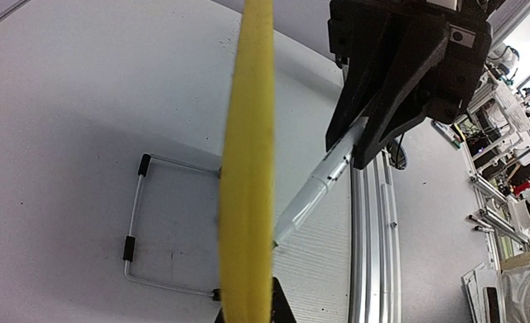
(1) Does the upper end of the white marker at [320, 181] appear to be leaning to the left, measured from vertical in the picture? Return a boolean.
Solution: False
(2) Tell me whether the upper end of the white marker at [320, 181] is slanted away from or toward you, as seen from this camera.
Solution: Away.
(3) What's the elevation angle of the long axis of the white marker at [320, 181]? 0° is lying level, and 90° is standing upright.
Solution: 12 degrees.
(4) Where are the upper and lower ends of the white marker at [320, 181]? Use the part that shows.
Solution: [366, 117] and [271, 243]
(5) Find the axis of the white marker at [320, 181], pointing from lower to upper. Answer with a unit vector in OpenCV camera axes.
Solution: x=0.62, y=-0.63, z=0.47
